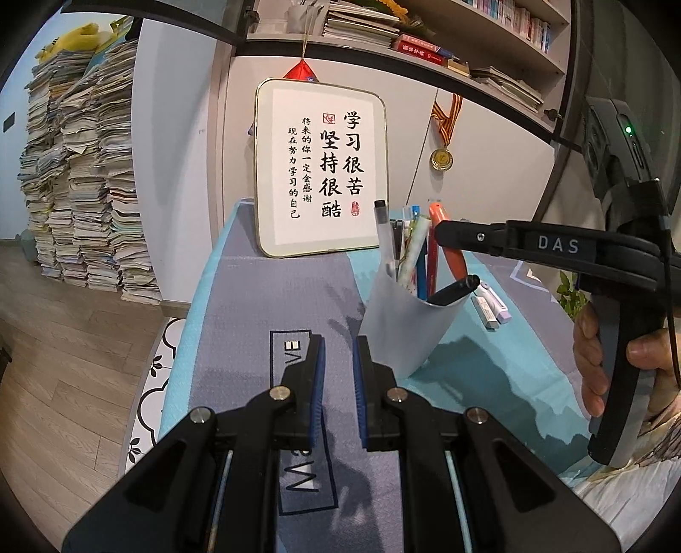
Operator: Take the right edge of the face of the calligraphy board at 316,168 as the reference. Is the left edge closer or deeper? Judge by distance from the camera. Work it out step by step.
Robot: Normal (right, down, forward): [0.44, 0.22, -0.87]
Result: Closer
